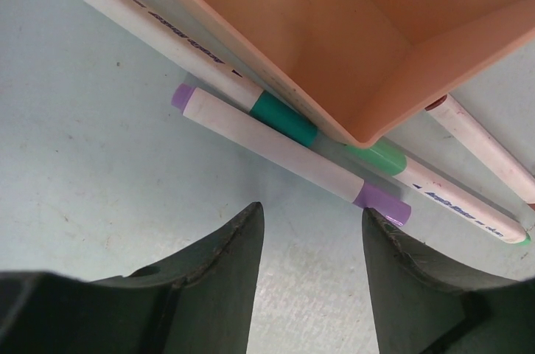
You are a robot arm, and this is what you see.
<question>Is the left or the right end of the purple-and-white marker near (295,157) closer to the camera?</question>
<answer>Left</answer>
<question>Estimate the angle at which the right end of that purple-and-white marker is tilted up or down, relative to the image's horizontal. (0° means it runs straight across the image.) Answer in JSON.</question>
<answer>{"direction": "down", "degrees": 28}</answer>
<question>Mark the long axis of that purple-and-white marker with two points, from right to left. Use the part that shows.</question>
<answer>(408,218) and (175,93)</answer>
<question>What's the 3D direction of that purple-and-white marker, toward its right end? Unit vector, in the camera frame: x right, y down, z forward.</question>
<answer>(0.88, 0.45, 0.15)</answer>
